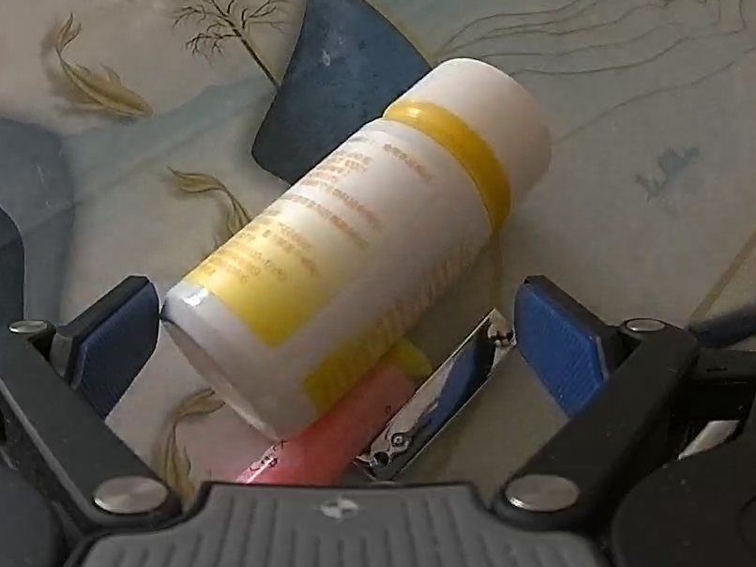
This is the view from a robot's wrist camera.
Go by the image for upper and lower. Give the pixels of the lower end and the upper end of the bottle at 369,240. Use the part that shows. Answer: 216,394 and 516,81
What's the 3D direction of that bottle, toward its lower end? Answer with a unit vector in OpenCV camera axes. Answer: x=-0.63, y=0.69, z=-0.36
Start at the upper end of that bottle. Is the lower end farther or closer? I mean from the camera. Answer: closer
